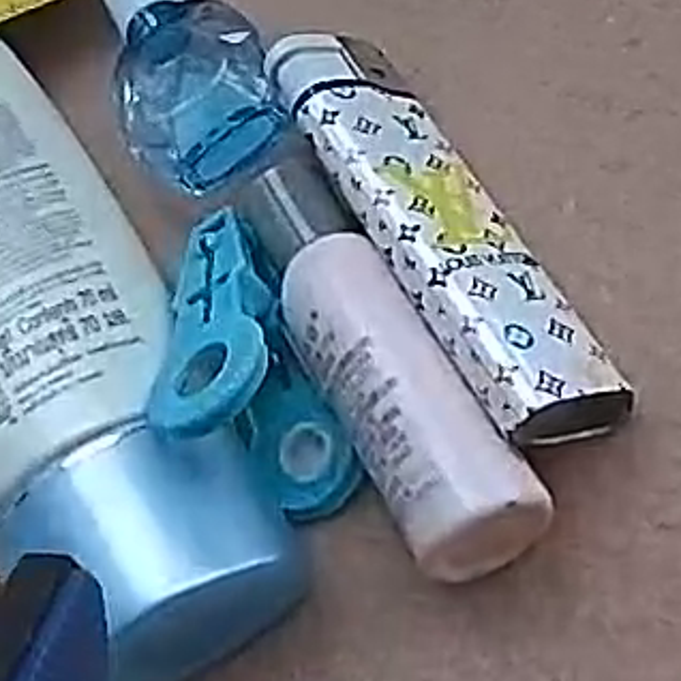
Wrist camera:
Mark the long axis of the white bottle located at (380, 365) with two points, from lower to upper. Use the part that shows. (504, 565) and (259, 164)
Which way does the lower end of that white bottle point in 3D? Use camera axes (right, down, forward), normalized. [0.42, 0.70, -0.58]
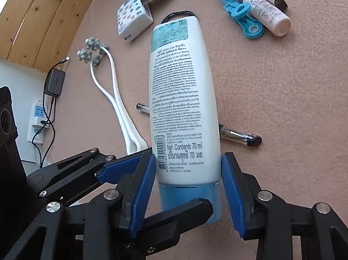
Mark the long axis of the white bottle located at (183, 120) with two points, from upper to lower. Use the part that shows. (176, 17) and (192, 224)
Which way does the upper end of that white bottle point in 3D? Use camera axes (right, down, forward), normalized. [-0.07, -1.00, 0.03]
